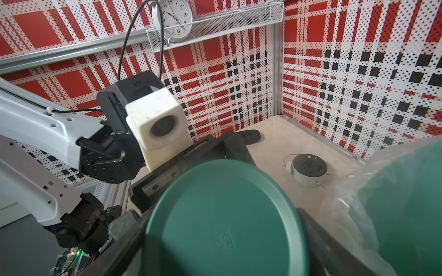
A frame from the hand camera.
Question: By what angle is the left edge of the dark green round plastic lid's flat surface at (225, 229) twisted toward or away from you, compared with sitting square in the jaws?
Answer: 0°

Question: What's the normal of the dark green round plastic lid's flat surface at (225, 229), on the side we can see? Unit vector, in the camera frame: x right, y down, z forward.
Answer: [-0.01, -0.47, -0.88]

